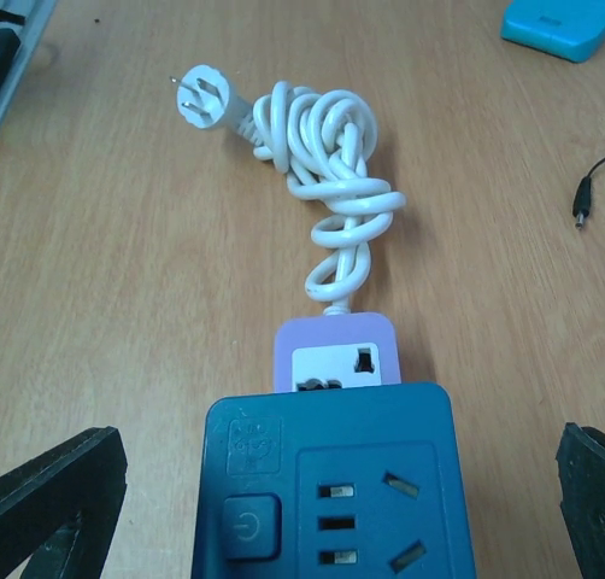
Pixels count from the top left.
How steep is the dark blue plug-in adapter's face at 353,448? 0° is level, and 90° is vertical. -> 3°
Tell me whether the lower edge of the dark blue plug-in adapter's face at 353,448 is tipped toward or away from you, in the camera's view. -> toward
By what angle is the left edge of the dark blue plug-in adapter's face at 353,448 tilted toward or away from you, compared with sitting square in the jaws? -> 6° away
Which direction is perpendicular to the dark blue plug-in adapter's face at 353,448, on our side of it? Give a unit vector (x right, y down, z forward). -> (-0.18, -0.49, -0.85)
